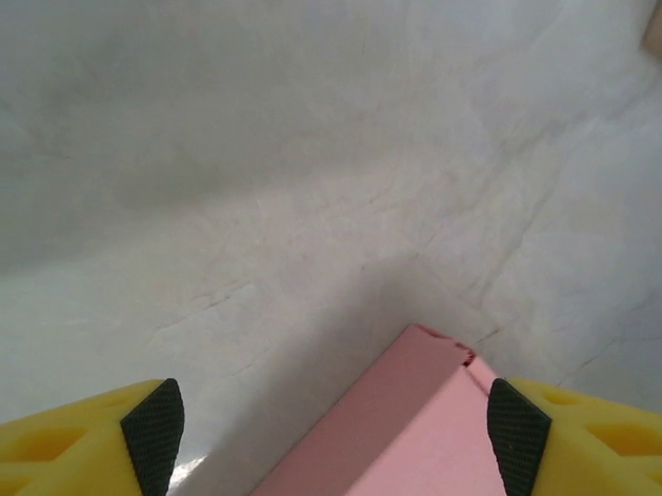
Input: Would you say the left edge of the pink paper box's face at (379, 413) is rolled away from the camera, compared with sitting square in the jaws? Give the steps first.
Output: Normal (right, down, forward): [-0.61, -0.71, -0.36]
Line between the fingertips: [1.00, -0.01, 0.00]
Result: Yes.
